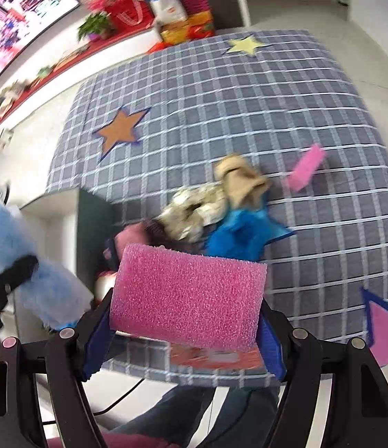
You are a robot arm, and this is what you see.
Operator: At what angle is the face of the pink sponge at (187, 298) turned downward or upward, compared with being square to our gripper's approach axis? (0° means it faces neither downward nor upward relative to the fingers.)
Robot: 30° up
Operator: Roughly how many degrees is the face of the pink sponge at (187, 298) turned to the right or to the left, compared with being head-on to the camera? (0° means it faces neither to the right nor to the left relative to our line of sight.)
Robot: 3° left
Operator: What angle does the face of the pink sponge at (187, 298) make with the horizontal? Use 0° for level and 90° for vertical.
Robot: 16°
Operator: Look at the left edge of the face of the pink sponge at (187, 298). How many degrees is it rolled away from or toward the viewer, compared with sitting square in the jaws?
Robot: 4° away
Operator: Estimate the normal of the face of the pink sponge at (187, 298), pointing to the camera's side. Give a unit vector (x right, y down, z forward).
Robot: x=-0.02, y=-0.31, z=-0.95
